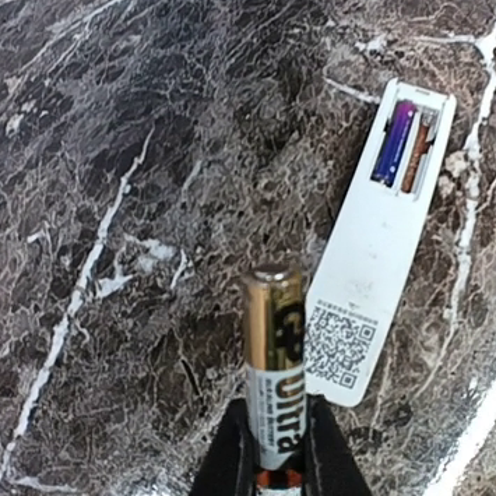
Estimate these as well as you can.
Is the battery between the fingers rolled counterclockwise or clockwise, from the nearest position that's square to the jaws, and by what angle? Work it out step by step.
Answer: Ends: upper x=271, y=264; lower x=282, y=486
Axis, lower to upper (right, down, forward): x=-0.06, y=-0.94, z=-0.33
Fingers: x=0.04, y=-0.56, z=0.83
Result: 2° counterclockwise
